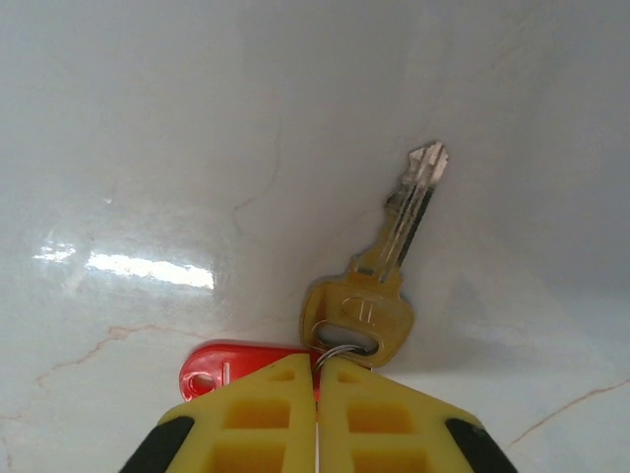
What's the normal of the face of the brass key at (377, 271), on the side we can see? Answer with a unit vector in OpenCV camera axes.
x=-0.03, y=0.35, z=-0.93

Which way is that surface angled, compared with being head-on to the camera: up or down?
Down.

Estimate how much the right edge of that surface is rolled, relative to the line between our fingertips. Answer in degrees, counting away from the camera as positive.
-1

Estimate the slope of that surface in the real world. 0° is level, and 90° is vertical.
3°.

